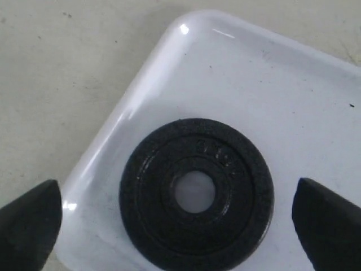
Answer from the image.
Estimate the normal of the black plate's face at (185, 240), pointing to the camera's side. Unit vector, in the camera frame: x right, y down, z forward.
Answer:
[-0.08, -0.19, -0.98]
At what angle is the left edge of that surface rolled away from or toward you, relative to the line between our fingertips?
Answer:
Away from me by 6°.
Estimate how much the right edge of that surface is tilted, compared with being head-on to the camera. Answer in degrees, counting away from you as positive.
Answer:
-4
